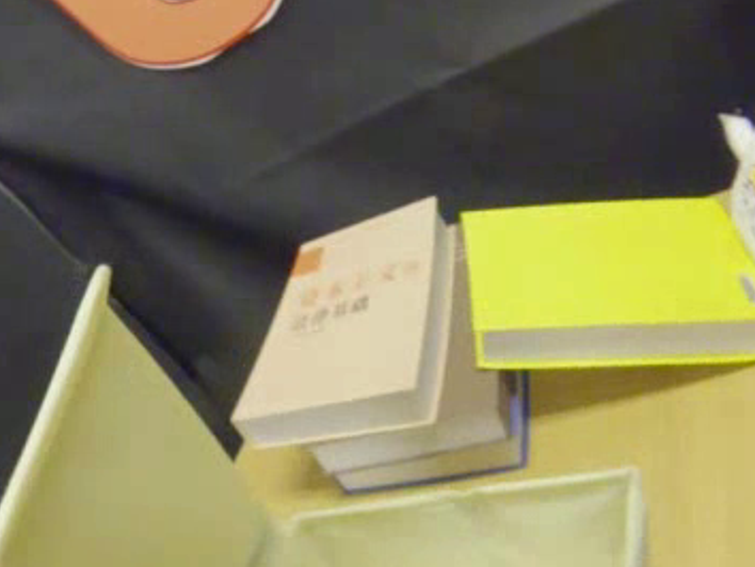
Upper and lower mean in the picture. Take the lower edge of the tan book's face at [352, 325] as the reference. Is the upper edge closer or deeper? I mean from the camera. deeper
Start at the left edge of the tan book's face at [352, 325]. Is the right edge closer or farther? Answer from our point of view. closer
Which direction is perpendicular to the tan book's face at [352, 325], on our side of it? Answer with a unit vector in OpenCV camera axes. (-0.47, -0.73, -0.49)
